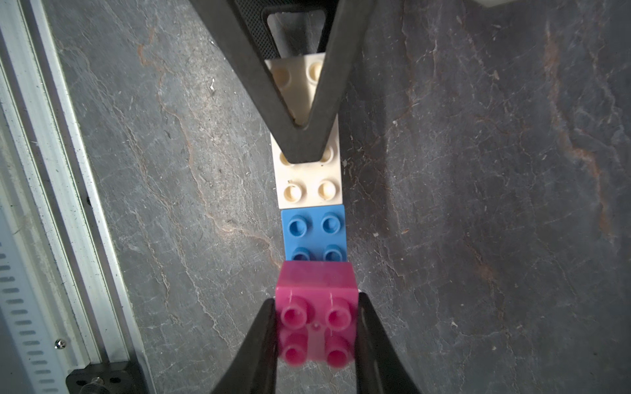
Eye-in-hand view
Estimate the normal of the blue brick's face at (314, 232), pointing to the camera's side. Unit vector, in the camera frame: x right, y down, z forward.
[0.02, 0.17, -0.99]

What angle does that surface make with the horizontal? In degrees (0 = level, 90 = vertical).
4°

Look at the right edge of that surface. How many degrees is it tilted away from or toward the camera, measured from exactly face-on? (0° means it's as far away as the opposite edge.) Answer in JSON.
{"direction": "away", "degrees": 1}

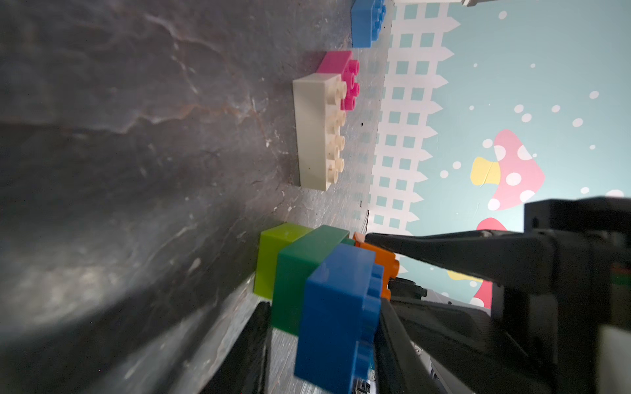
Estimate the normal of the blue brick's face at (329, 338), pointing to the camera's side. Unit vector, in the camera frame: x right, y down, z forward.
[-0.32, 0.03, -0.95]

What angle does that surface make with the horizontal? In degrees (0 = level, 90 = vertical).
90°

